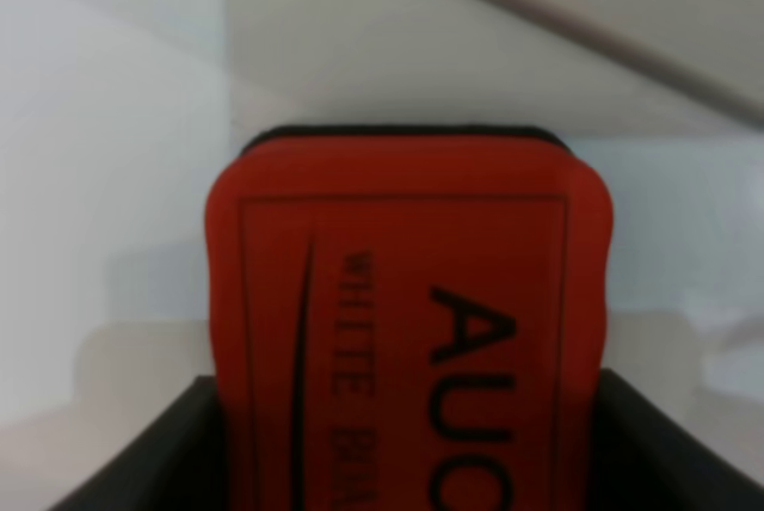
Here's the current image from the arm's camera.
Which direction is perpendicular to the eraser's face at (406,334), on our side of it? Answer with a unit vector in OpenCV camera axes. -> (-0.01, 0.27, -0.96)
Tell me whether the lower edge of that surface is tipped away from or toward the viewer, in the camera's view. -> Away.
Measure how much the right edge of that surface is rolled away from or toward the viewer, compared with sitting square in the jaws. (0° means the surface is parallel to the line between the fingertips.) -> Toward by 2 degrees.
